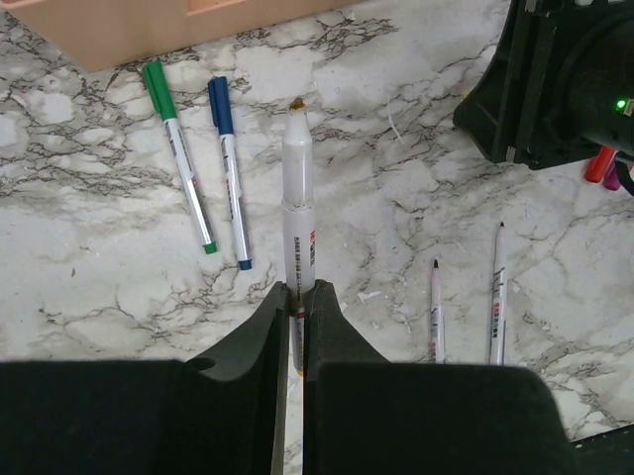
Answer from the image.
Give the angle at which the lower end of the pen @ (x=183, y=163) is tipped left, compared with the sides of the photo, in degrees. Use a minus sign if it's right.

-18

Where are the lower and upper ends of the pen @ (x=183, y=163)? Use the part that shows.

(x=212, y=253) and (x=151, y=61)

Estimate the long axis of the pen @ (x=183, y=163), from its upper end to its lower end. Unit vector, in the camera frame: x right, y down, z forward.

[0.27, 0.96, 0.11]

